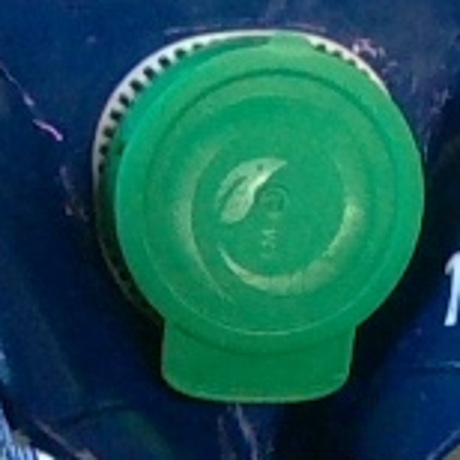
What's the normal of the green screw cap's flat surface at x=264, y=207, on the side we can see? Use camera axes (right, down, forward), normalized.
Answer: [0.15, 0.07, -0.99]
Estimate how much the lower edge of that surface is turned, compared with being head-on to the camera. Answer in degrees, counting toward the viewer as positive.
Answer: -3
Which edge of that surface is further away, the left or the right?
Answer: Right
